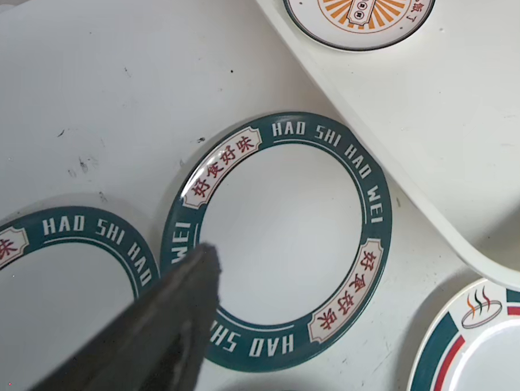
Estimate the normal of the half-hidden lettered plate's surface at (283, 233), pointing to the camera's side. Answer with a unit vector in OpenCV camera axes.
(-0.24, -0.25, -0.94)
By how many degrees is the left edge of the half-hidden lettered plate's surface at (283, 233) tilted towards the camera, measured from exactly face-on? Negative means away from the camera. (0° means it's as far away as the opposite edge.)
-11
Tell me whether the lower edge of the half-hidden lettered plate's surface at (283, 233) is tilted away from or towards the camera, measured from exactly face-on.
Towards the camera.
